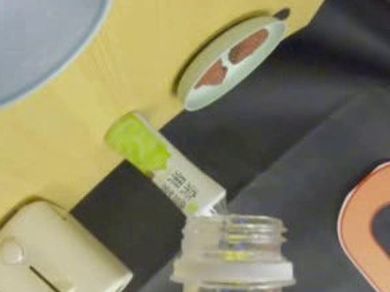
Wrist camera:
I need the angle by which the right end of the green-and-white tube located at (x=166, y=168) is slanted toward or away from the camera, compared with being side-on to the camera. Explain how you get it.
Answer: Ends: right (x=218, y=215); left (x=114, y=124)
Axis, left to right (right, down, forward): [0.69, 0.72, -0.09]
Result: 5° toward
